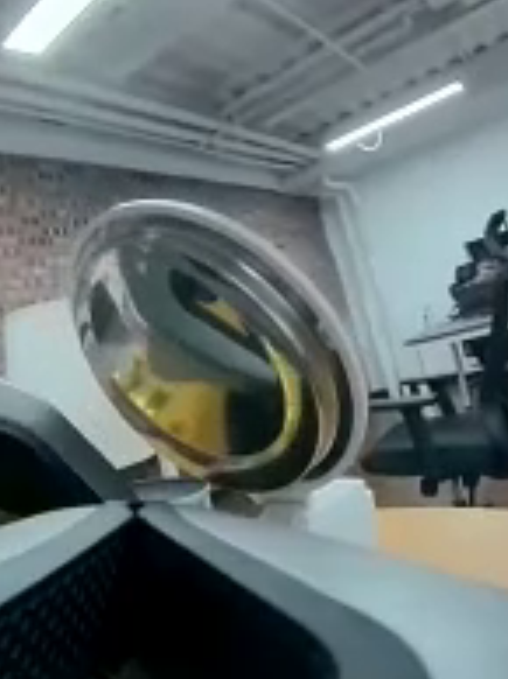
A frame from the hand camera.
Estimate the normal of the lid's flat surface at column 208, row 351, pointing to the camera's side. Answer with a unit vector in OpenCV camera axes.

(-0.51, 0.48, -0.72)

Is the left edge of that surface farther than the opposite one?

Yes.

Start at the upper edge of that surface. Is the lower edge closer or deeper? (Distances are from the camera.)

Deeper.

